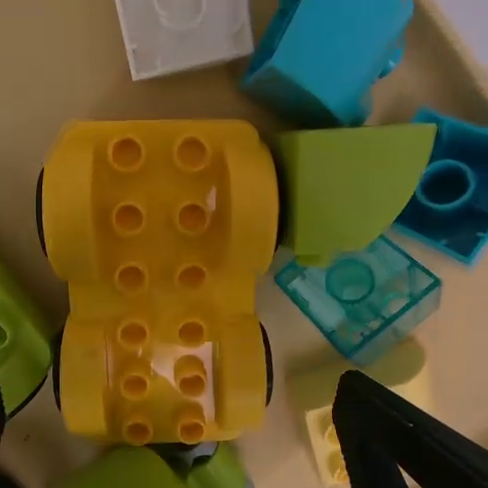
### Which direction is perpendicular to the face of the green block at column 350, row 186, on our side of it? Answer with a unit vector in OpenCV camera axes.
[0.20, 0.22, -0.96]

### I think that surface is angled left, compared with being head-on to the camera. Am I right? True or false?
false

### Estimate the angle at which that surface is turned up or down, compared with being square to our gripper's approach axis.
up by 13°

